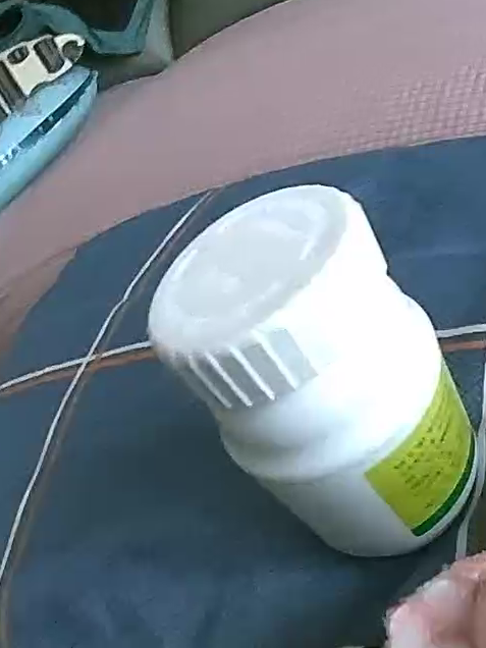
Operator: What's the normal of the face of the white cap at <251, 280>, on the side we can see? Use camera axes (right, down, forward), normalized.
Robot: x=-0.50, y=-0.63, z=-0.60
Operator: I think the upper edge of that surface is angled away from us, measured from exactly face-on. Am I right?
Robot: yes
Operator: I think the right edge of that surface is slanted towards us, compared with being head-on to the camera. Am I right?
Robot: yes
